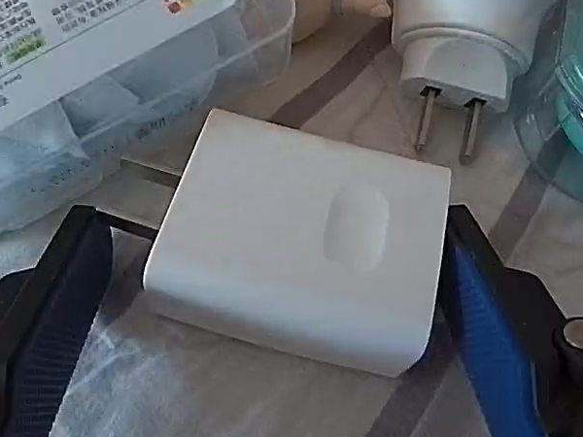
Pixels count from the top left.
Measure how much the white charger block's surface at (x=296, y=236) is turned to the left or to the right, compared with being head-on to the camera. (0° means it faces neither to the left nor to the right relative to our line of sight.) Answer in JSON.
{"direction": "right", "degrees": 7}
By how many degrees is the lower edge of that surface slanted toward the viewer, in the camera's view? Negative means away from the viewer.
21
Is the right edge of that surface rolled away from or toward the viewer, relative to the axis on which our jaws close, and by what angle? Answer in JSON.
{"direction": "away", "degrees": 3}
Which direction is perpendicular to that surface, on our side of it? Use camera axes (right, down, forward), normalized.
x=0.10, y=-0.39, z=-0.91
